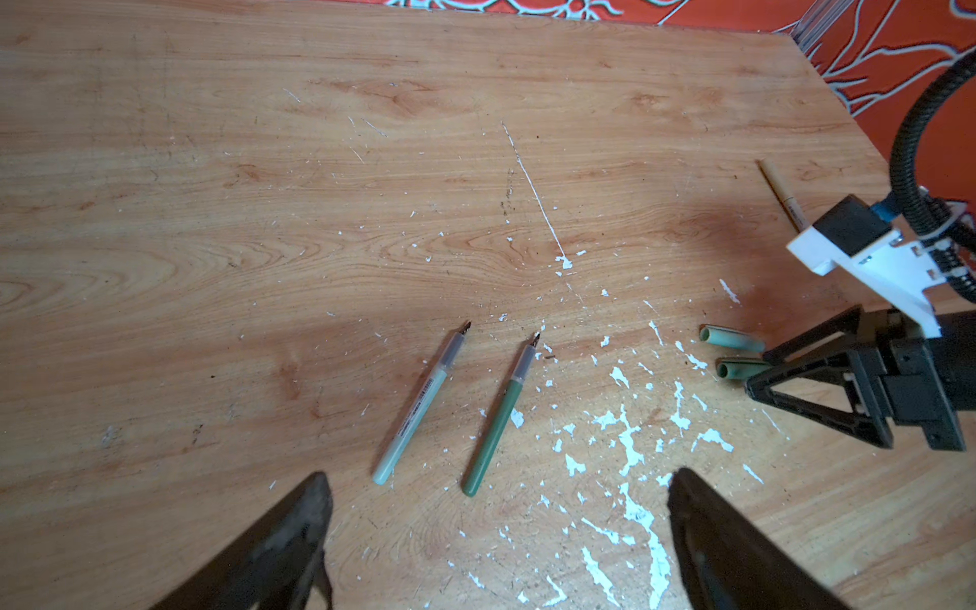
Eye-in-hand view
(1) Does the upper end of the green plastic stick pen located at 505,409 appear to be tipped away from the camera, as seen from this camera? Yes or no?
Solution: Yes
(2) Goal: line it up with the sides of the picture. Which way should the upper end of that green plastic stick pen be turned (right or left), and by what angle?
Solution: Turn it 23° left
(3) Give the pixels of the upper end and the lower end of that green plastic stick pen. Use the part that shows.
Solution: 537,332 and 468,496
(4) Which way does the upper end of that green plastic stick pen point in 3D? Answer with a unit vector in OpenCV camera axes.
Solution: x=0.44, y=-0.81, z=0.39
